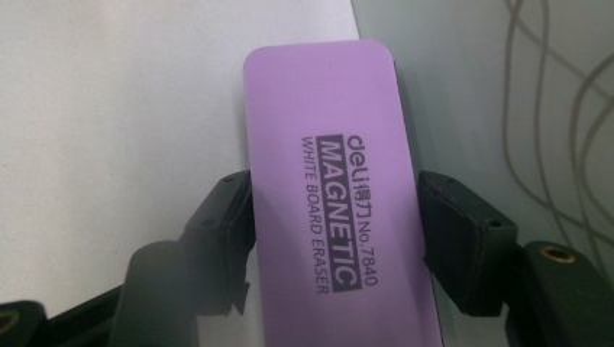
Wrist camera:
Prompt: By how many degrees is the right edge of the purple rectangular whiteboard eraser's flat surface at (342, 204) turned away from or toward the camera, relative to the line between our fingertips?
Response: 1° away

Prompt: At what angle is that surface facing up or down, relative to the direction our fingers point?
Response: 28° up

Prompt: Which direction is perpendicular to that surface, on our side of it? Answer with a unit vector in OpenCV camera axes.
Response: [0.02, -0.18, -0.98]

